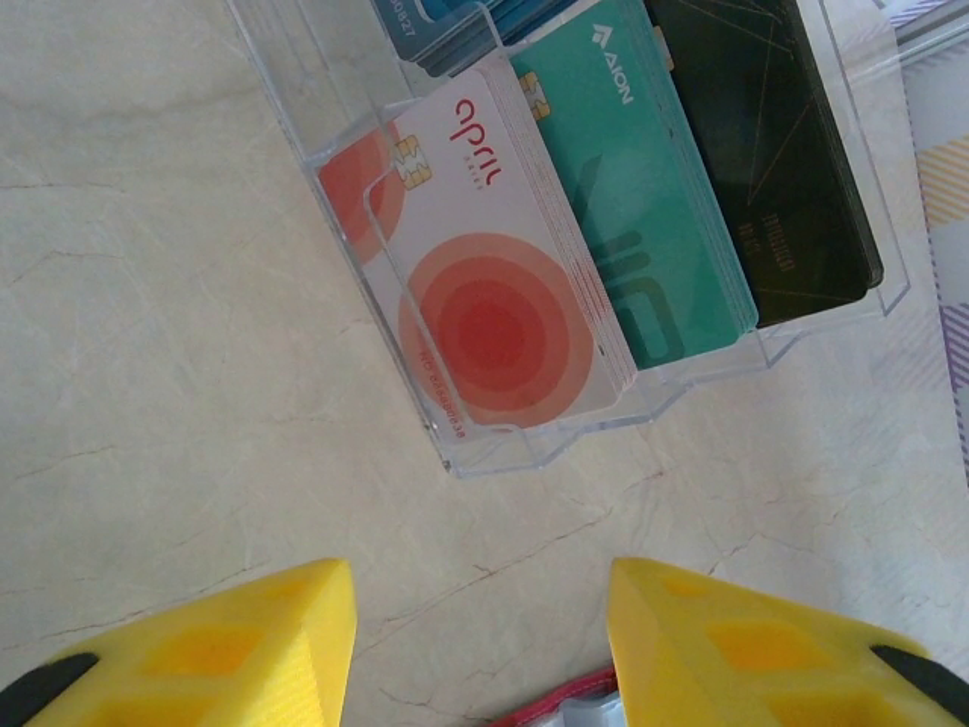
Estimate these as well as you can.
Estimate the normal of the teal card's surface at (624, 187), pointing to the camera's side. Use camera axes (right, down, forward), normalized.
x=-0.32, y=0.27, z=-0.91
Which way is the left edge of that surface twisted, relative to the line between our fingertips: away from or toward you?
away
